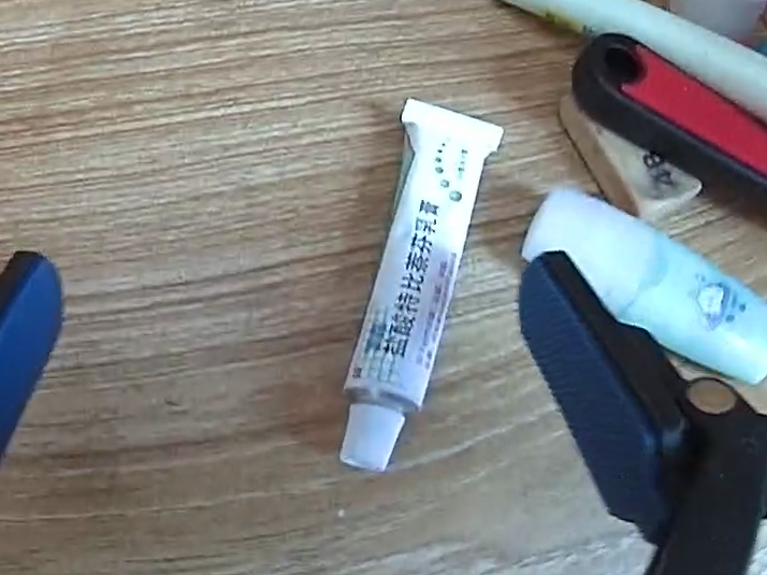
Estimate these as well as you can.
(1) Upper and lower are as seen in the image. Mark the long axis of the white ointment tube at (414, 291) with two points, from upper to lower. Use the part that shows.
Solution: (460, 109) and (360, 468)
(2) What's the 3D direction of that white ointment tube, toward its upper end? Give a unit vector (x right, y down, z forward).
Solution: [0.26, -0.87, 0.42]
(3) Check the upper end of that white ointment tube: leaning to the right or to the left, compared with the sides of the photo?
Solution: to the right
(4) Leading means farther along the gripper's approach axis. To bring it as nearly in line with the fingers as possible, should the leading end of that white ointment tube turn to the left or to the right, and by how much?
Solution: turn it to the left by 23°
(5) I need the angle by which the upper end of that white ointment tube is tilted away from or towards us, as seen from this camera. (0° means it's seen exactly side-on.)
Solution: away from us by 27°
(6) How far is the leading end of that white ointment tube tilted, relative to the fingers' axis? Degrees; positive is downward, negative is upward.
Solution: -34
